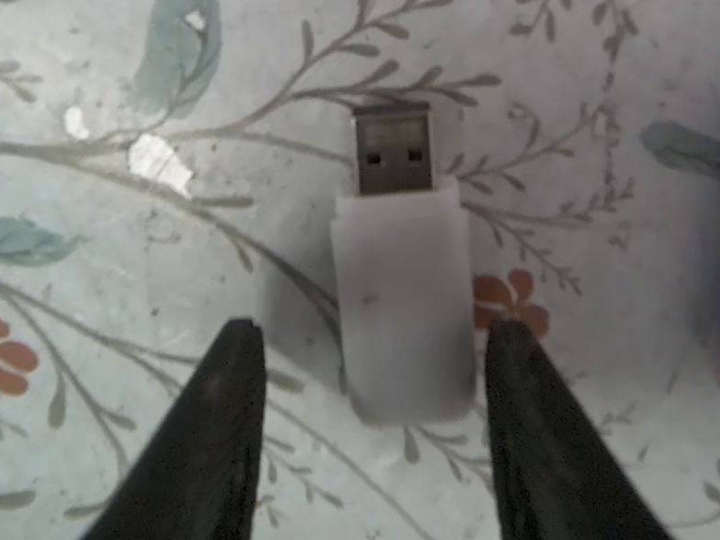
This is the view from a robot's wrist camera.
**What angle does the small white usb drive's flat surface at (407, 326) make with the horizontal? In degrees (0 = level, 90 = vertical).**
1 deg.

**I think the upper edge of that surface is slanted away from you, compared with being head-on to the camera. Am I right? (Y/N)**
N

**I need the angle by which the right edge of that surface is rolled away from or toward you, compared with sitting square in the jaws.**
0 deg.

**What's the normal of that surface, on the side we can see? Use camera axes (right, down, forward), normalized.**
(-0.03, 0.56, -0.82)

